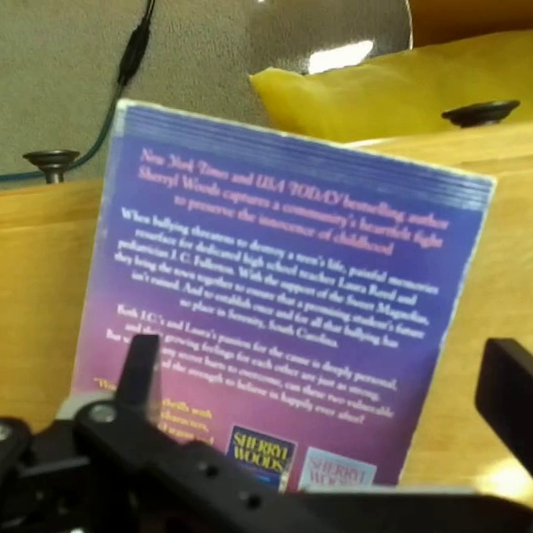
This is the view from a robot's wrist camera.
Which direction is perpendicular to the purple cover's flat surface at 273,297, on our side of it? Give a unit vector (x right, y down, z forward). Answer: (-0.15, 0.13, -0.98)
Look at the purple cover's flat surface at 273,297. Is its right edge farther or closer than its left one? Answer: closer
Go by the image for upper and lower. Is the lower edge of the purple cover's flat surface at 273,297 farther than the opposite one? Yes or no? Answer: yes
